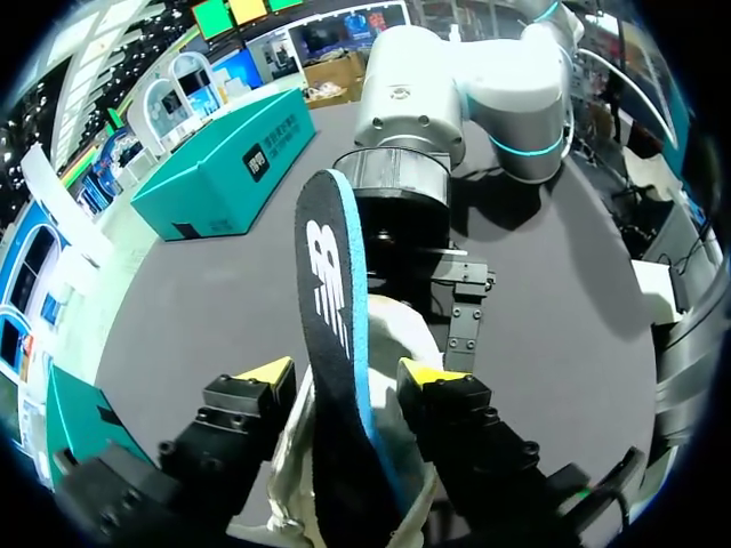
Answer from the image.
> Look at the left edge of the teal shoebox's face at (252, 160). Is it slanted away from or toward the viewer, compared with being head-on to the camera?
toward
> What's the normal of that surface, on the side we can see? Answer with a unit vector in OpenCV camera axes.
[0.96, 0.06, -0.27]
